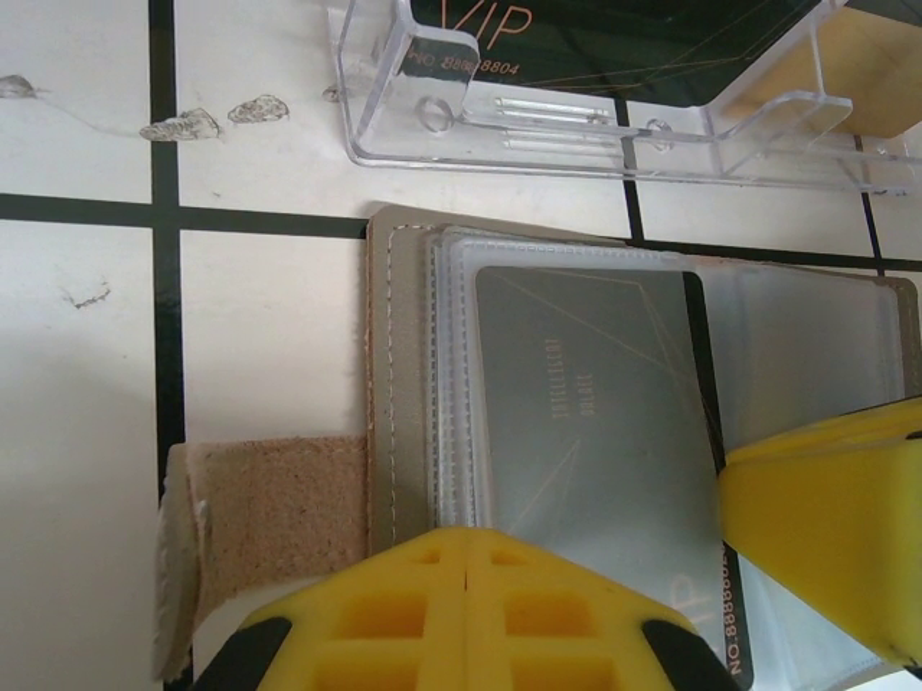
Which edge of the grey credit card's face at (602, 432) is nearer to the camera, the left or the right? Left
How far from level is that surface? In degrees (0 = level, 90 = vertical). 3°
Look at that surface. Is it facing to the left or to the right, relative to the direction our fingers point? Right
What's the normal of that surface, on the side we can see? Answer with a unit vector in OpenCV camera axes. x=0.37, y=-0.18, z=-0.91
